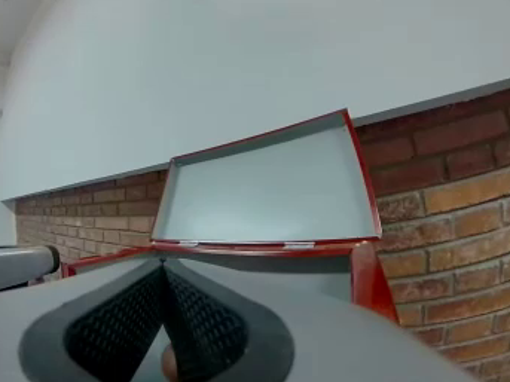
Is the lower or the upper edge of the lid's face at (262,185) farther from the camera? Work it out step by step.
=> Normal (right, down, forward): [-0.35, -0.29, -0.89]
Result: upper
